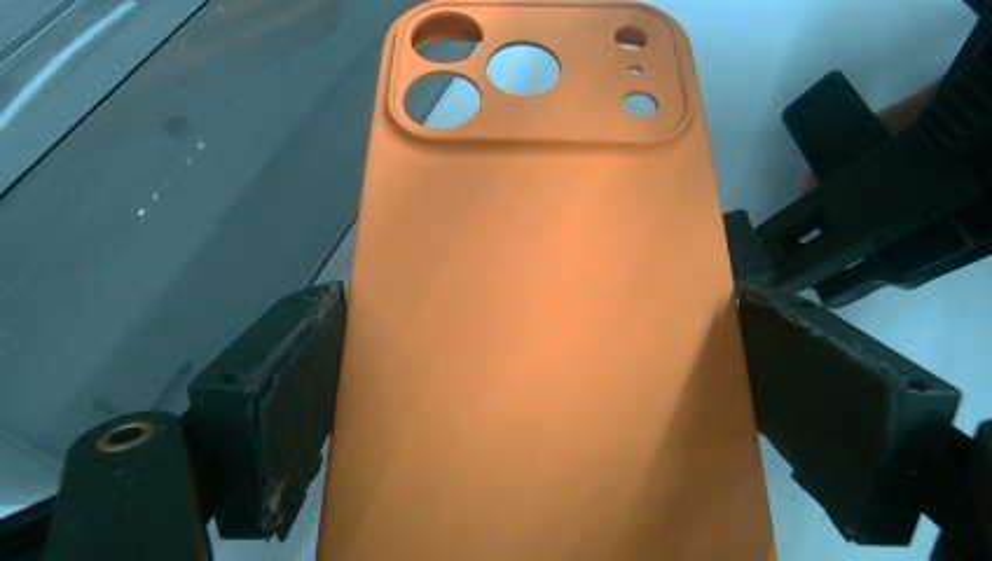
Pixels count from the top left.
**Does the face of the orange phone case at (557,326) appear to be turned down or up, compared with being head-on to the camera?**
up

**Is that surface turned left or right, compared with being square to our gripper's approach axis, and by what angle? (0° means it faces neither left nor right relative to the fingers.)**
0°

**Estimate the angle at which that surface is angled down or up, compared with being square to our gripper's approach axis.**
37° up

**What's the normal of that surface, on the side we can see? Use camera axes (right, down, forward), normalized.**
(0.00, -0.33, -0.94)

